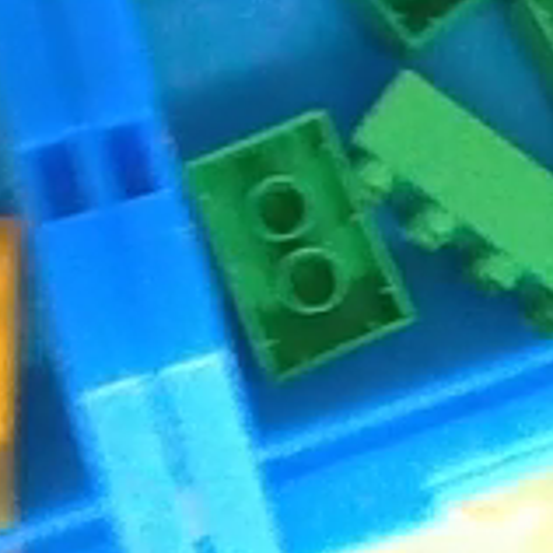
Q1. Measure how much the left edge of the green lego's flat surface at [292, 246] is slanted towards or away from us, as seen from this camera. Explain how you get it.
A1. Normal (right, down, forward): (0.06, -0.09, -0.99)
Result: towards by 4°

